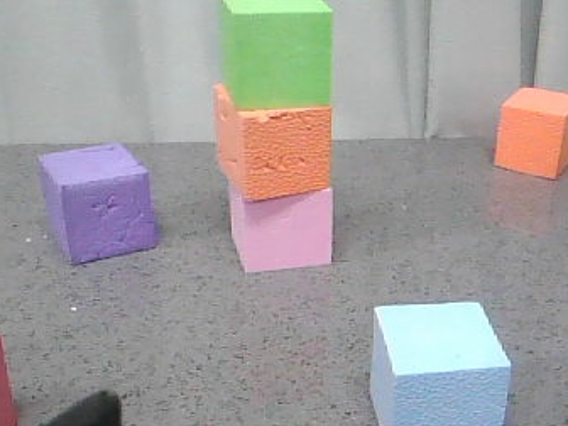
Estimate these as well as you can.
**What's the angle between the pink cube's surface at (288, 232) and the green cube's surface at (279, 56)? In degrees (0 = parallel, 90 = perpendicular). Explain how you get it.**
Normal (right, down, forward): x=0.18, y=0.47, z=-0.86
Other normal: x=0.17, y=0.48, z=-0.86
Result: 1°

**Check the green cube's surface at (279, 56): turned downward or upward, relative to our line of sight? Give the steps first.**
Normal (right, down, forward): x=0.17, y=0.48, z=-0.86
Result: Down

